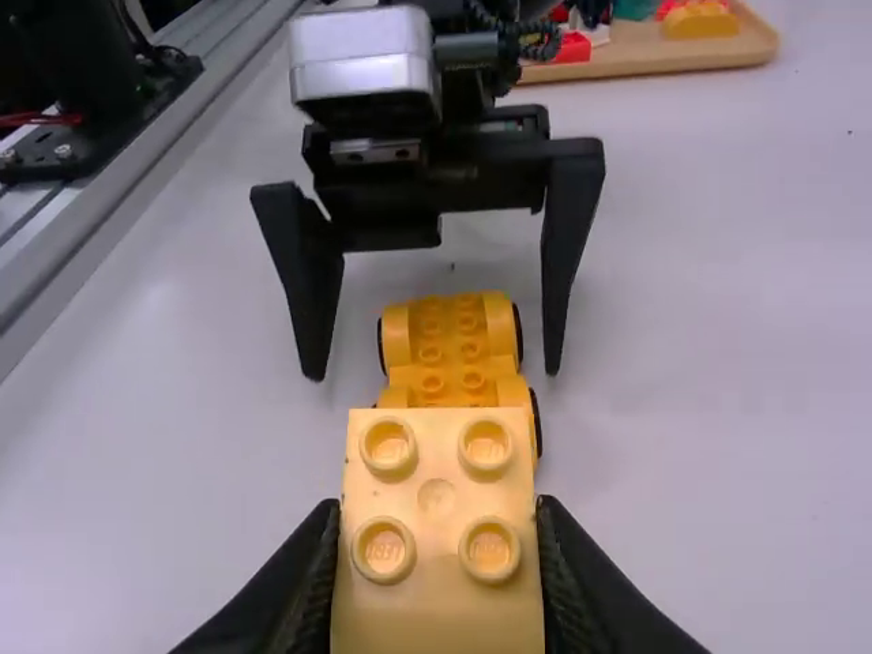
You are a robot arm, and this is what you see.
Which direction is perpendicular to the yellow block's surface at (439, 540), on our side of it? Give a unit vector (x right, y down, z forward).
x=-0.03, y=-0.47, z=-0.88
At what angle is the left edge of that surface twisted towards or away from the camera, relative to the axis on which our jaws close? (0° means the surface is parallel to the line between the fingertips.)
1 degree away
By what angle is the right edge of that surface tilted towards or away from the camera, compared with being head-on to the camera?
1 degree towards
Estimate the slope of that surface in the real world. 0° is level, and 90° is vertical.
18 degrees
